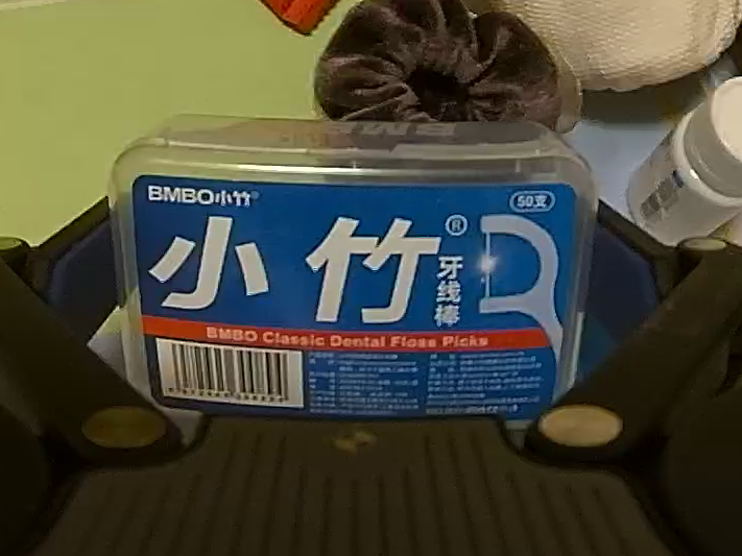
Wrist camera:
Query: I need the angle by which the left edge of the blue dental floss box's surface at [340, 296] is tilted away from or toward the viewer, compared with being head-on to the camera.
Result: away from the viewer by 4°
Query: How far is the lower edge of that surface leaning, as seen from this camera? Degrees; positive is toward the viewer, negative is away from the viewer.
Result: -20
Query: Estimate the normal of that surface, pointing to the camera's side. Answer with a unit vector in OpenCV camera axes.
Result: [-0.03, 0.32, -0.95]
